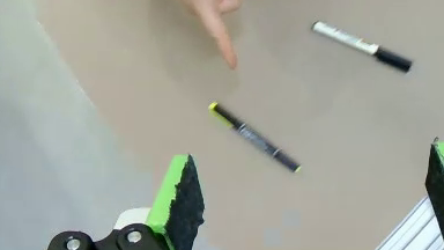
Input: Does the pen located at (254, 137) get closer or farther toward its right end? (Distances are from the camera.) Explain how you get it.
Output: Ends: right (298, 170); left (211, 104)
Axis, left to right (right, down, forward): x=0.77, y=0.60, z=-0.22
Result: Closer
